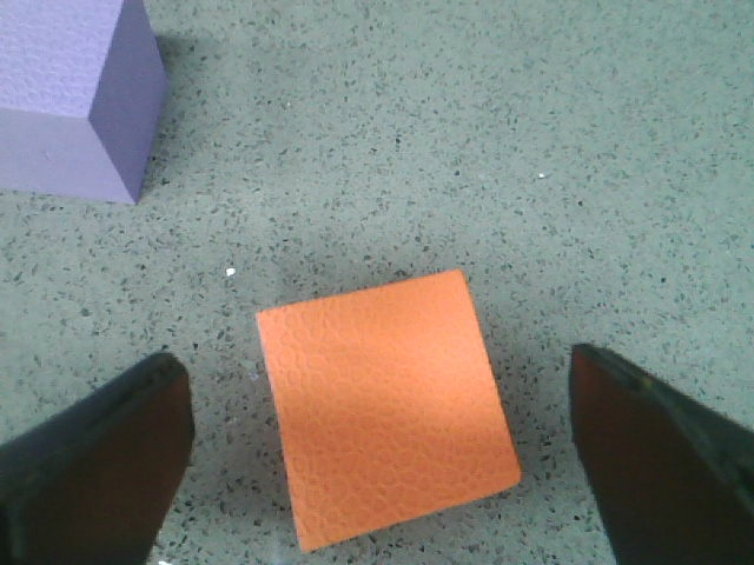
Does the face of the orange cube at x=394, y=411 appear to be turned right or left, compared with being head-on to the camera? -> Right
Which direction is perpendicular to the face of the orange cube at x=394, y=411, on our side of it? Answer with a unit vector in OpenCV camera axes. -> x=0.12, y=-0.31, z=-0.94
